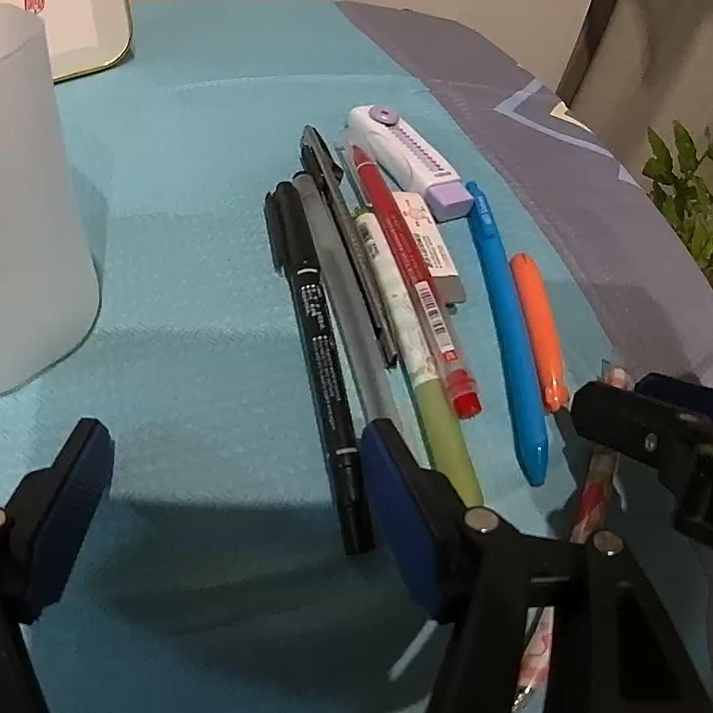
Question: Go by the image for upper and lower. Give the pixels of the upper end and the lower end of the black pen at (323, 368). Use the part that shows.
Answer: (278, 183) and (361, 553)

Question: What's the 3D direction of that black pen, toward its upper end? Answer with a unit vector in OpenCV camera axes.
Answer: [-0.24, -0.87, 0.42]

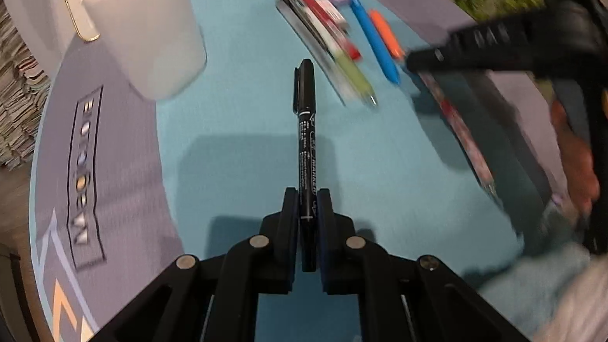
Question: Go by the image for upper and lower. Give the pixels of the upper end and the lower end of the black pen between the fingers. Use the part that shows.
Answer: (302, 58) and (310, 271)

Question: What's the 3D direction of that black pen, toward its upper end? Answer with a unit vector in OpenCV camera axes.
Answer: [-0.03, -0.93, 0.37]

